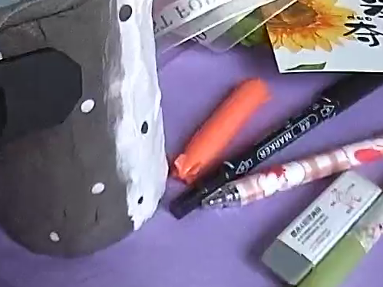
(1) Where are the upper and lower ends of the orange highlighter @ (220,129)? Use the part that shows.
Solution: (264,79) and (178,181)
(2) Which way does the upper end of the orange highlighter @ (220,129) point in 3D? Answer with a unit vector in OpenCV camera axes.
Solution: x=0.52, y=-0.63, z=0.58
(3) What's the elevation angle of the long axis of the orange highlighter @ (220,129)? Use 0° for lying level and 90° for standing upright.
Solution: 2°.
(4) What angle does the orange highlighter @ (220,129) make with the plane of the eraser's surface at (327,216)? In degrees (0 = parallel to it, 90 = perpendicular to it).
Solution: 4°.
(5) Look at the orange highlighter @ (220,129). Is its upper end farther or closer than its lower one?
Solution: Farther.
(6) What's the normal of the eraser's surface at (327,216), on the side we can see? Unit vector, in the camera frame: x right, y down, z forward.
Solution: x=0.00, y=-0.74, z=-0.67
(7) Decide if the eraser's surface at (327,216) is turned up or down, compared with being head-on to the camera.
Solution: Up.
